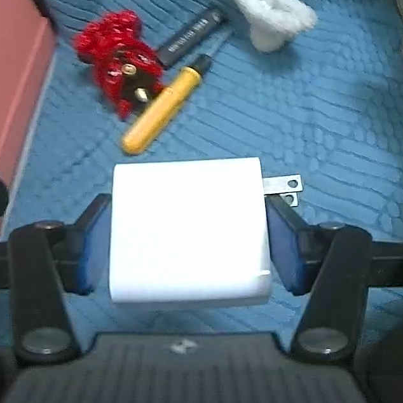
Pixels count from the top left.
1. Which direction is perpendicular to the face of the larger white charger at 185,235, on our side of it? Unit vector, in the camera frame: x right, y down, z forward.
(-0.04, -0.43, -0.90)
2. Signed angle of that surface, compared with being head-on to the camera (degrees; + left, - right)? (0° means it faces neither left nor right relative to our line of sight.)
4
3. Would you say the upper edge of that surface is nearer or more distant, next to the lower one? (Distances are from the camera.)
more distant
